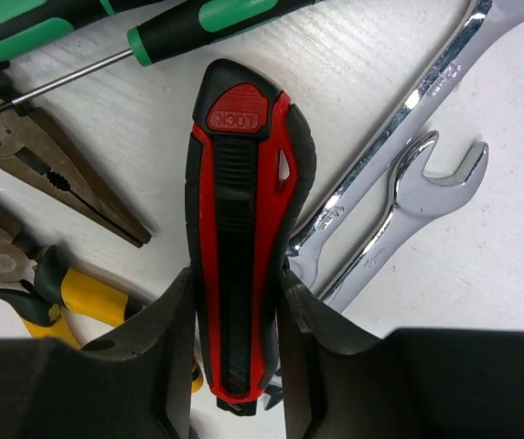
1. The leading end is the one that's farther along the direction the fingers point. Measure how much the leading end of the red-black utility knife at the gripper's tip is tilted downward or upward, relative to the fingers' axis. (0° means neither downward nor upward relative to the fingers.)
upward by 70 deg
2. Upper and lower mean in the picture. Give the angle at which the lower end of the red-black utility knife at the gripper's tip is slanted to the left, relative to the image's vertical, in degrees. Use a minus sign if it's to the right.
2
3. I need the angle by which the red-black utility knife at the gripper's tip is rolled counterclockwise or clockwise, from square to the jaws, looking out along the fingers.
clockwise by 2 deg
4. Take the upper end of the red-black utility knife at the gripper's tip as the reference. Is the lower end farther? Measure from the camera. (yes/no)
yes
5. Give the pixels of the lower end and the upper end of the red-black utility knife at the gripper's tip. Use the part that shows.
(237, 414) and (248, 60)
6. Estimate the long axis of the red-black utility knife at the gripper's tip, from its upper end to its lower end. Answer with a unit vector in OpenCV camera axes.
[-0.05, 0.89, 0.46]
